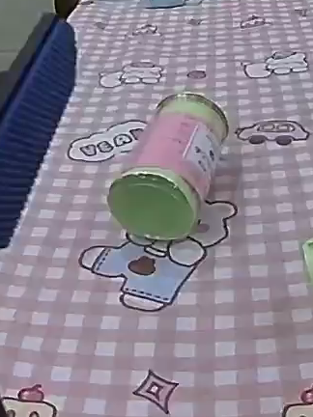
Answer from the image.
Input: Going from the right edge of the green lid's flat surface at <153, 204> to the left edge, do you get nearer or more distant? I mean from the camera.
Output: More distant
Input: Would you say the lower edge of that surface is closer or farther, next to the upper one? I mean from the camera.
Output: Farther
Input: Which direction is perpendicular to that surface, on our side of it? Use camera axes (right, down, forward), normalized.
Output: (-0.21, 0.59, -0.78)
